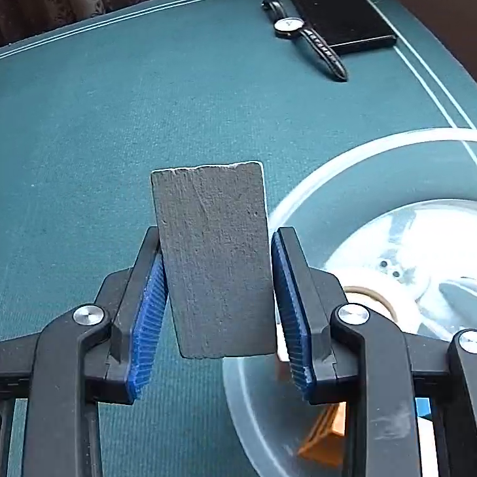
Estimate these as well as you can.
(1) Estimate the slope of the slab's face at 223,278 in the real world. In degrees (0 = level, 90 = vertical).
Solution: 53°
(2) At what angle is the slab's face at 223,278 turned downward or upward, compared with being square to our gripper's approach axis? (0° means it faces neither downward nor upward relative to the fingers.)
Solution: upward by 10°
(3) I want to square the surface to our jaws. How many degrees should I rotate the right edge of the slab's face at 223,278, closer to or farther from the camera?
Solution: turn it farther from the camera by 2°
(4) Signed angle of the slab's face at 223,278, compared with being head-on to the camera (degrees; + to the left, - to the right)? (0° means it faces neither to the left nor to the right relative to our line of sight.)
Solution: 3
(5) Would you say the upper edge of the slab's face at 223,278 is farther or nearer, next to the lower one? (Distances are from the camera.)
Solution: nearer
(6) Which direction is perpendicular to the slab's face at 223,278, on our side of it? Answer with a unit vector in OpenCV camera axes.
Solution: (-0.01, 0.33, -0.94)
